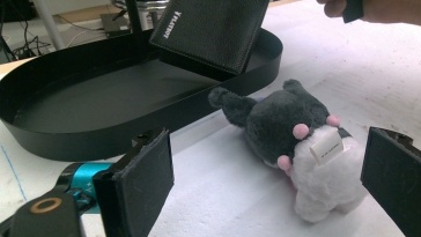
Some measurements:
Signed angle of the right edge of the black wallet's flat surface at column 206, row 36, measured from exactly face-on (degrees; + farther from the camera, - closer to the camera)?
-2

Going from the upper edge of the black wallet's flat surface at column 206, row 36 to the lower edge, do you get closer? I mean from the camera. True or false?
true

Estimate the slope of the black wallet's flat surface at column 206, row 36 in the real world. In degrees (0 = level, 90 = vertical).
43°

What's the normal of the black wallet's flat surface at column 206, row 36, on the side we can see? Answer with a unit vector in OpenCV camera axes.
x=-0.02, y=-0.15, z=-0.99

